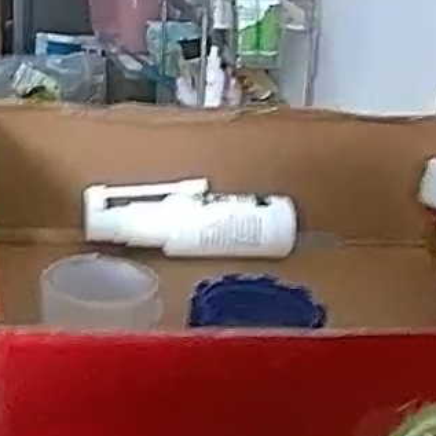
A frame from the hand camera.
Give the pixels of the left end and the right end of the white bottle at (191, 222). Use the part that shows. (84, 214) and (298, 231)
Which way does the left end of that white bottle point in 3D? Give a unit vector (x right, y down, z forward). (-0.99, -0.07, -0.09)
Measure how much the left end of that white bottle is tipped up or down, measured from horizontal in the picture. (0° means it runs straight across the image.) up by 5 degrees
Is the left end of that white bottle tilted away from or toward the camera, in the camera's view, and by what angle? toward by 4 degrees
